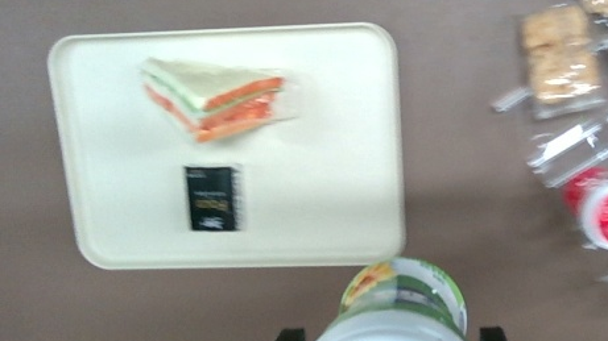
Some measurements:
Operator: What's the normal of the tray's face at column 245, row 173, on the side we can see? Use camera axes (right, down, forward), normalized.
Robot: [-0.28, 0.17, -0.95]
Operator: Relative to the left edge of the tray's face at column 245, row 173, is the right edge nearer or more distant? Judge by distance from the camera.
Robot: nearer
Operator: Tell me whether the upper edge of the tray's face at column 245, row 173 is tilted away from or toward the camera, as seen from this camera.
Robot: toward the camera
